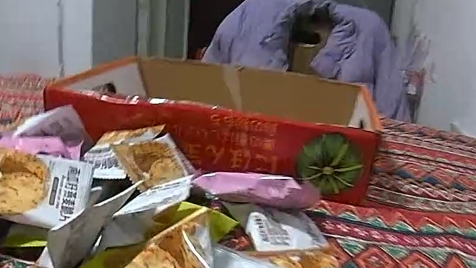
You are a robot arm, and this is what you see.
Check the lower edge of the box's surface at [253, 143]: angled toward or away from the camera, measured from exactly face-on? Away from the camera
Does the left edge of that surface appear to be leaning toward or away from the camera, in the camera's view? Away from the camera
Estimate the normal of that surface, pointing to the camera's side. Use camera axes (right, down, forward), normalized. (-0.21, 0.33, -0.92)
